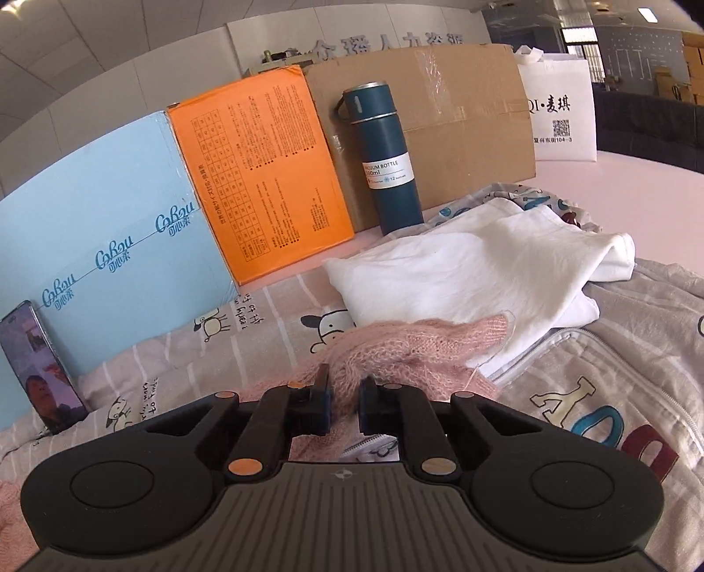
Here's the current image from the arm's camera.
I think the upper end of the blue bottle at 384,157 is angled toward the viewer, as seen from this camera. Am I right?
Yes
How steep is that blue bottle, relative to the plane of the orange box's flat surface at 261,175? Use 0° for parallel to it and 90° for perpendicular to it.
2°
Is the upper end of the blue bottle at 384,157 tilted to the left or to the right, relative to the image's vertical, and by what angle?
15° to the left
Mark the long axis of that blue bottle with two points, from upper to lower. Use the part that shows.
364,84 and 402,231
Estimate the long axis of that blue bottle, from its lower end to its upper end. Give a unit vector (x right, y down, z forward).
(-0.26, -0.85, -0.47)
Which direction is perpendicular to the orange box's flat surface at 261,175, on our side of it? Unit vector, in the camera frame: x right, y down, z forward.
(0.32, 0.36, -0.88)
